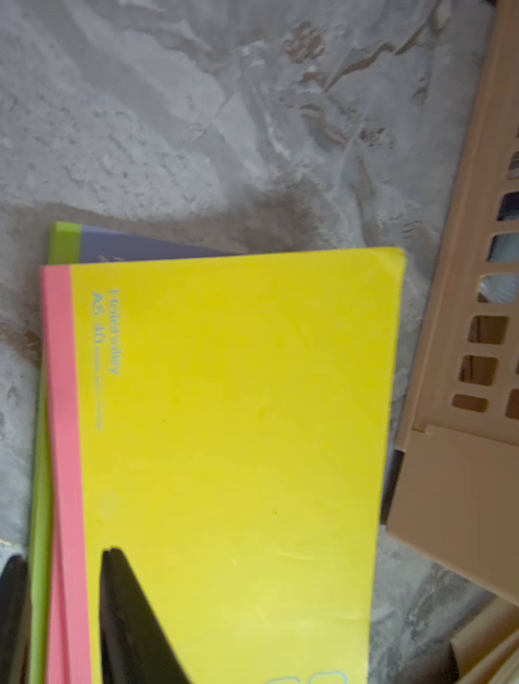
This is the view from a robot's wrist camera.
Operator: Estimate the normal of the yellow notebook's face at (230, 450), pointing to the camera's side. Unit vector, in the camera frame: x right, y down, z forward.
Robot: (0.68, 0.13, -0.72)
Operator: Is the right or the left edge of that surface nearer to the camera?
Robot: left
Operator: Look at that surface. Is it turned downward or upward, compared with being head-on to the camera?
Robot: down
